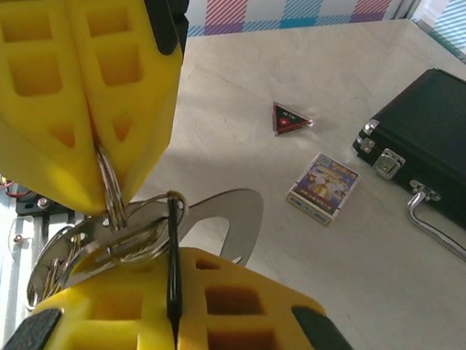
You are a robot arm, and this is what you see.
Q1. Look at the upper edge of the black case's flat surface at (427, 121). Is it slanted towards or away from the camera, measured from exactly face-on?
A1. Away.

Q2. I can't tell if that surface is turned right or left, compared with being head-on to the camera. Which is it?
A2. Right.

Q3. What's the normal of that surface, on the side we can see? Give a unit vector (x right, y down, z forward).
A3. [0.15, -0.58, -0.80]

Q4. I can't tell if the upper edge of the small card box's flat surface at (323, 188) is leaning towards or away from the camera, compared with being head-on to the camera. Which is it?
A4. Away.

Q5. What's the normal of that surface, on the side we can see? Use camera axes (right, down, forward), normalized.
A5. [0.16, -0.58, -0.80]

